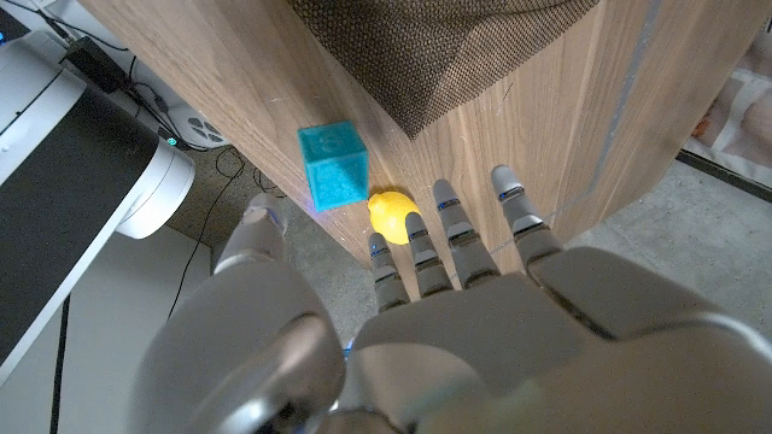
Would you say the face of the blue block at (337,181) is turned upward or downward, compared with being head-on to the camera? Down.
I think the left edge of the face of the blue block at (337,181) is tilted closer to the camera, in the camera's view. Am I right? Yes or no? Yes.
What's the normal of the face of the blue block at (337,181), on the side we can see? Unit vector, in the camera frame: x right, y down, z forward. (0.38, 0.69, -0.61)
